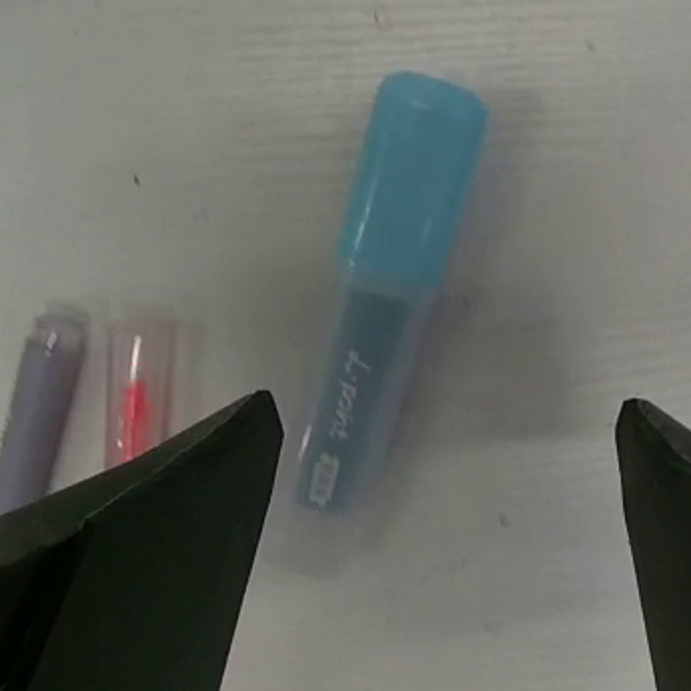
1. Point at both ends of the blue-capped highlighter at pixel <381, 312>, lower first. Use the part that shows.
<321, 544> and <441, 81>
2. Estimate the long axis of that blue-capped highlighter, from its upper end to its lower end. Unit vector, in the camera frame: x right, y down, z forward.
x=-0.21, y=0.87, z=0.44
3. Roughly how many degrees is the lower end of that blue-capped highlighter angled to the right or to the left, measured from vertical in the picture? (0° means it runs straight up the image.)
To the left by 15°.
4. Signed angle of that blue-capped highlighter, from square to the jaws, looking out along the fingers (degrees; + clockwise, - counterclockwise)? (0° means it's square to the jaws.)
18
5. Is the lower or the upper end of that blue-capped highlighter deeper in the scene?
The lower end.
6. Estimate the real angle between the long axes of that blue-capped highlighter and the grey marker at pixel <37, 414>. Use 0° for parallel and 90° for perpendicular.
11°.
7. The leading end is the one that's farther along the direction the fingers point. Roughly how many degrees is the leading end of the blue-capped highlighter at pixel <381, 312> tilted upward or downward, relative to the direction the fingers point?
Upward by 62°.
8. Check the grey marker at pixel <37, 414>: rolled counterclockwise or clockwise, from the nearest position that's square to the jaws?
Clockwise.
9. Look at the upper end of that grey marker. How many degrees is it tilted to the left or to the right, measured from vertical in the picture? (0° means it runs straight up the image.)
To the right by 14°.
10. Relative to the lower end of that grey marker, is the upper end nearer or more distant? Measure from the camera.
Nearer.
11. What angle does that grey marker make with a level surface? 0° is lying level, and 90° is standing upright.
0°.
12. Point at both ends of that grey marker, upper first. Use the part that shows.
<64, 313> and <10, 520>
